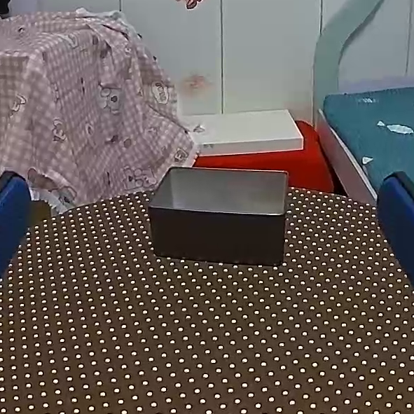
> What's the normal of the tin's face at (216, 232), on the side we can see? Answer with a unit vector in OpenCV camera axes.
[-0.19, 0.54, -0.82]
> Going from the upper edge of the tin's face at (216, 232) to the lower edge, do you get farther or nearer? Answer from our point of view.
farther
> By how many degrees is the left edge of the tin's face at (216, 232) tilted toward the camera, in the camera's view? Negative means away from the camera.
-12
